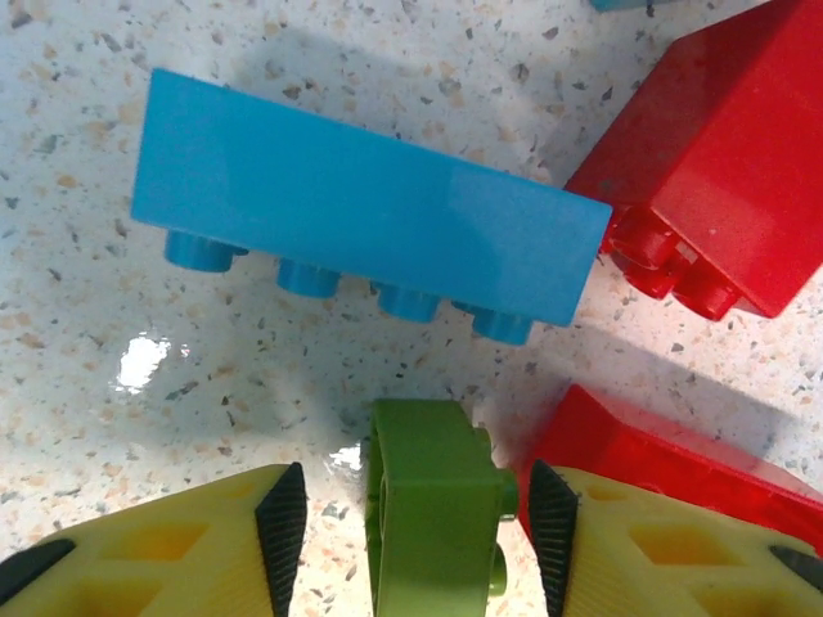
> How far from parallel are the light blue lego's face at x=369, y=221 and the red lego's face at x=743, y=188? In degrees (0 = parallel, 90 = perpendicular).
0°.
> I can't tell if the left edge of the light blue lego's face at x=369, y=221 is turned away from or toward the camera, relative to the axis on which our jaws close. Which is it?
Toward.
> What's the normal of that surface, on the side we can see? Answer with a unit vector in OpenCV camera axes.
[0.13, 0.27, -0.96]
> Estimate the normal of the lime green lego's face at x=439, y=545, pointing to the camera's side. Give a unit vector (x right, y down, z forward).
[0.12, 0.25, -0.96]
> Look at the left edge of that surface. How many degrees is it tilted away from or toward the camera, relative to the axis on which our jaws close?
8° toward.
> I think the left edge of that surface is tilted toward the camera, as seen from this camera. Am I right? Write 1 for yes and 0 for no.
1
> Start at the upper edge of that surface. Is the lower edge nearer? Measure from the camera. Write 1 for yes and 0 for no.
0
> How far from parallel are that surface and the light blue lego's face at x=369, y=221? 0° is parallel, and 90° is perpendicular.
1°.
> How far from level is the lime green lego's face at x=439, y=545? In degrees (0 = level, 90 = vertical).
1°.
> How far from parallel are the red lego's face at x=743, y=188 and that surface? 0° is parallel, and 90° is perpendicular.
1°.
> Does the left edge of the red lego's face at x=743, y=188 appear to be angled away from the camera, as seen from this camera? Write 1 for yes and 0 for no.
0
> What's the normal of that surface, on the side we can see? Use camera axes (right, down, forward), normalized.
[0.13, 0.26, -0.96]
